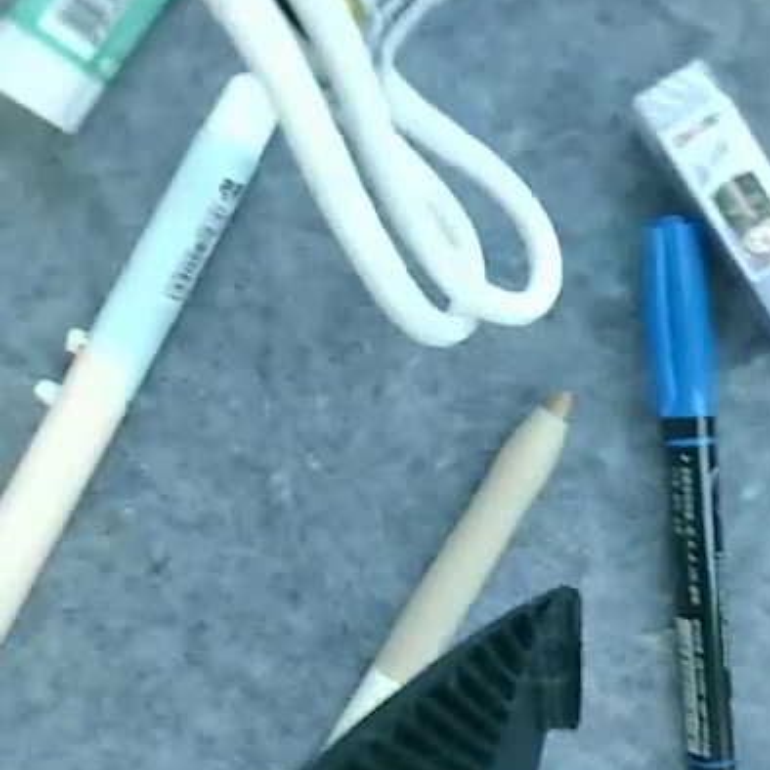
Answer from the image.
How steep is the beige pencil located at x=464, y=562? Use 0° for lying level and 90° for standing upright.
1°.
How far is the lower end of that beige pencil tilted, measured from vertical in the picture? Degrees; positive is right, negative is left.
-32
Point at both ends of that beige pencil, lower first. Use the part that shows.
x=346, y=750 and x=569, y=393
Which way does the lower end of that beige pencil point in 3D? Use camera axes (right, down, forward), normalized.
x=-0.52, y=0.85, z=0.06
